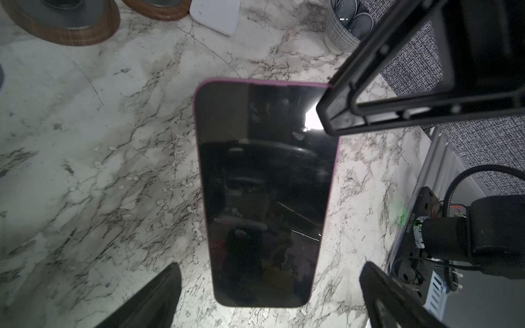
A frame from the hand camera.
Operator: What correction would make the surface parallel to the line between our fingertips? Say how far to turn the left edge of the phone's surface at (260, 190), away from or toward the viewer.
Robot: 0 degrees
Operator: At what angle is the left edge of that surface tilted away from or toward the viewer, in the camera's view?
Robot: Away by 2 degrees
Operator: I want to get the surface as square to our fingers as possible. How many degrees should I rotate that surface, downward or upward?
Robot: Turn it down by 6 degrees
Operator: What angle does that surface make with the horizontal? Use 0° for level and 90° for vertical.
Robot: 44 degrees
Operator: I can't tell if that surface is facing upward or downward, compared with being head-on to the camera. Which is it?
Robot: Down
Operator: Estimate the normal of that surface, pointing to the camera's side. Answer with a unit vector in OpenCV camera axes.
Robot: [-0.03, 0.34, -0.94]
